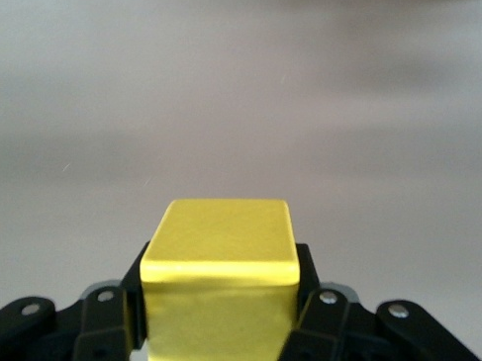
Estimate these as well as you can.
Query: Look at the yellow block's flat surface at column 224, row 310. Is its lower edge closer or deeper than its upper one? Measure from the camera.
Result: Deeper.
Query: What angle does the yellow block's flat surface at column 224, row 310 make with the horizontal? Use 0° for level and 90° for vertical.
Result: 2 deg.
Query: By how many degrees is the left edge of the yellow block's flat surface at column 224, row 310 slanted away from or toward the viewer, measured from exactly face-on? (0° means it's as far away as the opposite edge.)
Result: 5 deg away from the viewer.
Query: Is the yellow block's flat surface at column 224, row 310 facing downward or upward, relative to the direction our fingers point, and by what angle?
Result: 6 deg downward.
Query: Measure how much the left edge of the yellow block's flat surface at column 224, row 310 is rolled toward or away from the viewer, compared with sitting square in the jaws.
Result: 0 deg.
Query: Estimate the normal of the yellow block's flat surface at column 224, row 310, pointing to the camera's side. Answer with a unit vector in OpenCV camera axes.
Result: [-0.03, 0.36, -0.93]
